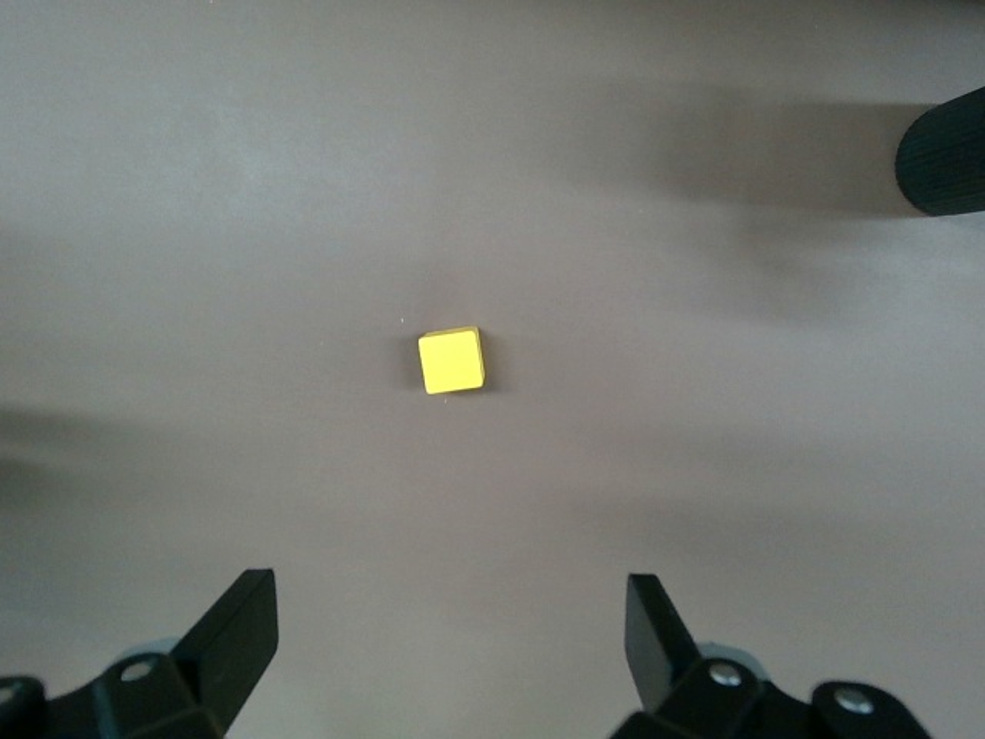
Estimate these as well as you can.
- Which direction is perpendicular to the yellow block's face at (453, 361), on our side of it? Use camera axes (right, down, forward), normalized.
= x=-0.03, y=0.13, z=-0.99
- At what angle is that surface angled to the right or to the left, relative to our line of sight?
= to the left by 5°
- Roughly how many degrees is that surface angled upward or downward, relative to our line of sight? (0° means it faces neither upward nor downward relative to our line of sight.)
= downward by 7°
